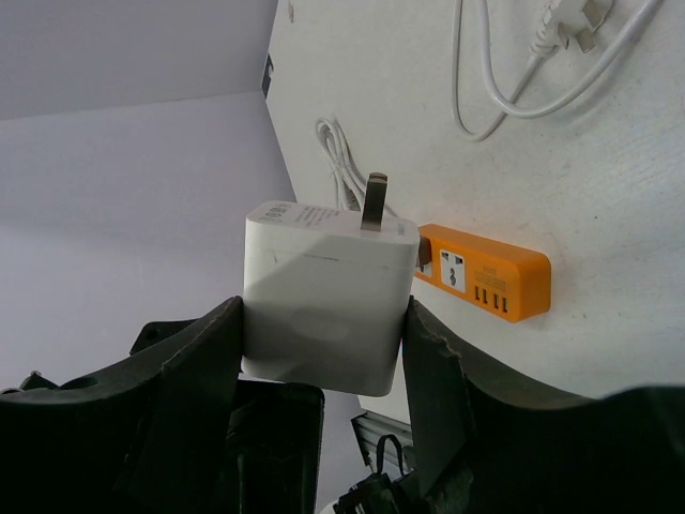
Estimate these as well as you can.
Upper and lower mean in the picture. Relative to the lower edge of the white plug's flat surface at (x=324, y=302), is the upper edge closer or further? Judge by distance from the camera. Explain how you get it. Normal (right, down, forward): [-0.12, 0.31, -0.94]
Result: closer
